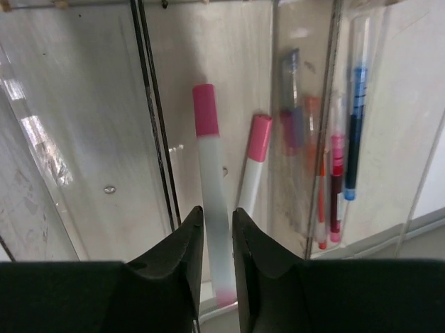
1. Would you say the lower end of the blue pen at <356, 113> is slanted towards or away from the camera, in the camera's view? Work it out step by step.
Ends: lower <349, 200>; upper <365, 15>
Axis, upper to lower (right, down, forward): (0.14, 0.88, 0.45)
Result: Away from the camera.
